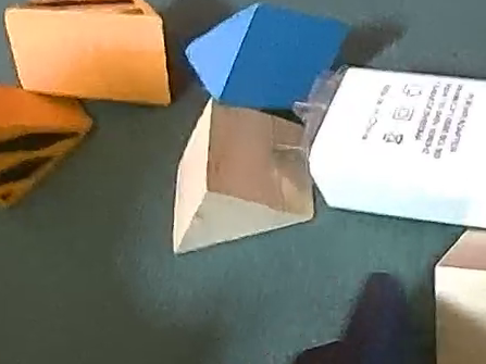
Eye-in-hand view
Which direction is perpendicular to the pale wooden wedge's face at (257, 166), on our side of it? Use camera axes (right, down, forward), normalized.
x=0.34, y=-0.50, z=-0.79

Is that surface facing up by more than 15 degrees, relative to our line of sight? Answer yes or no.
yes

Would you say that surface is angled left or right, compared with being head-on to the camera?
right

